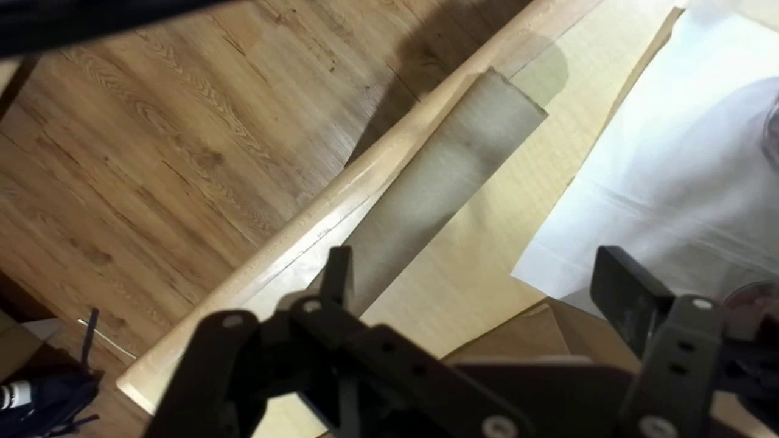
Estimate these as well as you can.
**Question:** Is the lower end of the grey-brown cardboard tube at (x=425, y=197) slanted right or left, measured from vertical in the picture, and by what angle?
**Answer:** 40 degrees left

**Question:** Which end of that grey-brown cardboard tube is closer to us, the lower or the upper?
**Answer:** Upper

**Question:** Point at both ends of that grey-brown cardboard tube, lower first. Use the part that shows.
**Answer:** (x=338, y=301) and (x=517, y=88)

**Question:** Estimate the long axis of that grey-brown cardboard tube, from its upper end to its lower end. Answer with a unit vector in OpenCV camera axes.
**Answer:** x=-0.53, y=0.65, z=0.54

